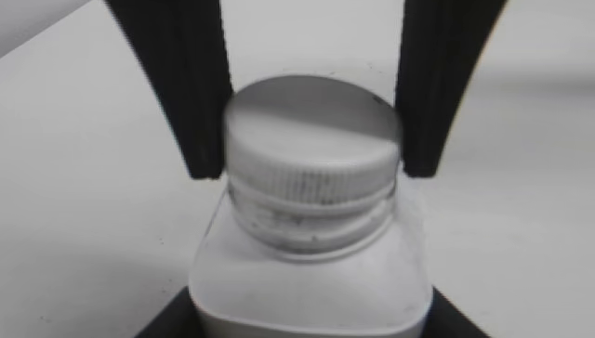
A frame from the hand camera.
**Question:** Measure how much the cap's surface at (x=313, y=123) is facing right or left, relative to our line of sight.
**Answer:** 5 degrees right

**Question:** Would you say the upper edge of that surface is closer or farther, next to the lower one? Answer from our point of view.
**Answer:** Farther

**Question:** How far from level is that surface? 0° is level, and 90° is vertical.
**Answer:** 6 degrees

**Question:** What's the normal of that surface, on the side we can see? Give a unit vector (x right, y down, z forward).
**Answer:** (0.03, -0.72, -0.70)

